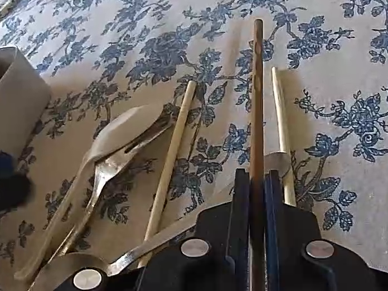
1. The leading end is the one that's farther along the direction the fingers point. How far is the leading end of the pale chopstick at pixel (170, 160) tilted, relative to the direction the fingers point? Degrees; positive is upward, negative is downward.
36
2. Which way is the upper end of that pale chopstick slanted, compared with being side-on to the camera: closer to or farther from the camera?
farther
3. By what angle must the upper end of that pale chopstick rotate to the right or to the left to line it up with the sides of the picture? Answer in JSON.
{"turn": "left", "degrees": 15}
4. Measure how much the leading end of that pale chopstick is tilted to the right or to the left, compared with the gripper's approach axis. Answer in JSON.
{"direction": "right", "degrees": 8}
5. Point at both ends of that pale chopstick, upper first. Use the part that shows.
(193, 80) and (149, 241)
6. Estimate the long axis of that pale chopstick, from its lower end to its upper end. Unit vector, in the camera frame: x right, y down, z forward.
(0.21, -0.85, 0.49)
